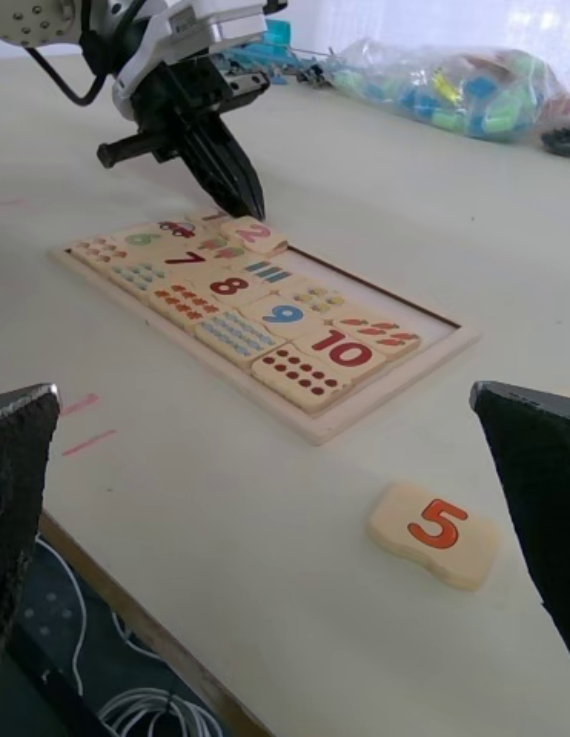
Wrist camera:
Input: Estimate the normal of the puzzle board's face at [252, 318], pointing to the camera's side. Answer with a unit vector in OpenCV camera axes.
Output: x=0.13, y=-0.80, z=-0.58
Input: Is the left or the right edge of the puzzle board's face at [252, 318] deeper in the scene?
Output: Right.
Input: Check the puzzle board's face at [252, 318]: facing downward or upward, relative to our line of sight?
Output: Up.
